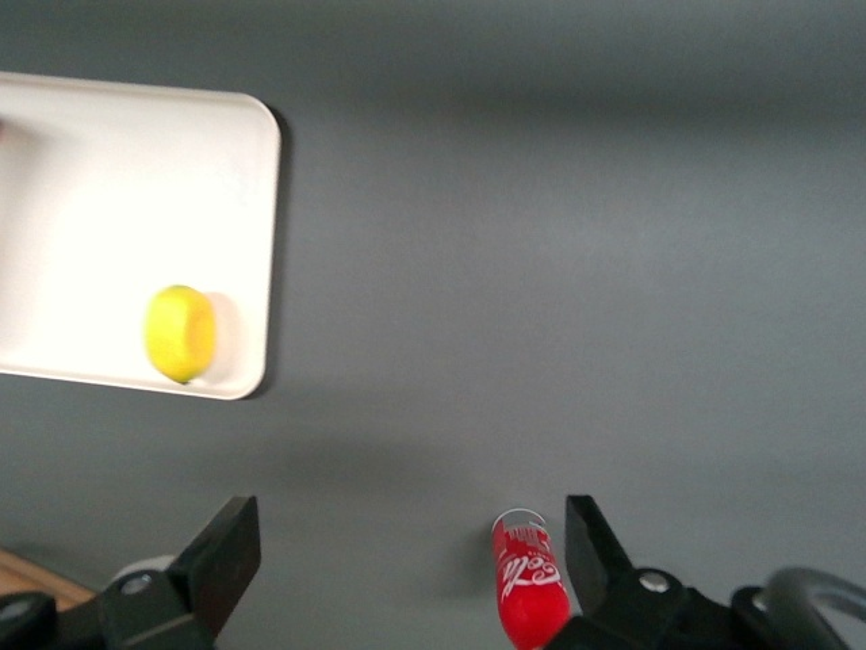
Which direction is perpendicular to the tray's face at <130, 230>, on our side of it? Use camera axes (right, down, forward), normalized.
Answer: (-0.06, 0.07, -1.00)
